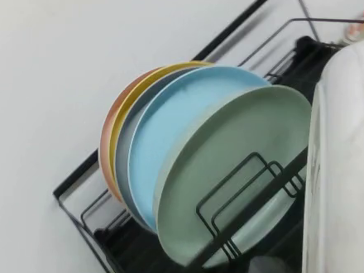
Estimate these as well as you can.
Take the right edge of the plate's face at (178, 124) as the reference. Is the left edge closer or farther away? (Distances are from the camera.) closer
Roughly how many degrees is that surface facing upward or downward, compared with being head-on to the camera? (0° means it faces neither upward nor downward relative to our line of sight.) 0 degrees
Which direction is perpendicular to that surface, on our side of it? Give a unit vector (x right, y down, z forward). (0.37, 0.02, -0.93)
